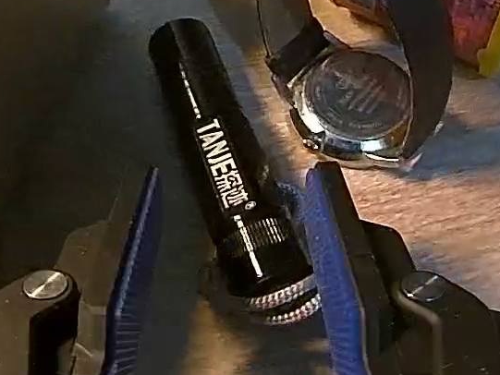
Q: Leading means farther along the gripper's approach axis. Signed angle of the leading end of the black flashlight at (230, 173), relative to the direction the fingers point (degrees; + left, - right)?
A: 19
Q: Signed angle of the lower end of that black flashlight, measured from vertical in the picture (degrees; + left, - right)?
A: -20
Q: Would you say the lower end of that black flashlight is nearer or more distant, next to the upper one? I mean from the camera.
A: Nearer
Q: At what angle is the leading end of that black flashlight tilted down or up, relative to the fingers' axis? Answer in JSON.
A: {"direction": "up", "degrees": 29}
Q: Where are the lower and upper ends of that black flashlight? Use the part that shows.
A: (286, 325) and (177, 19)
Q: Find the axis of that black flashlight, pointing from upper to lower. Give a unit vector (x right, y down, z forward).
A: x=0.31, y=0.83, z=-0.47
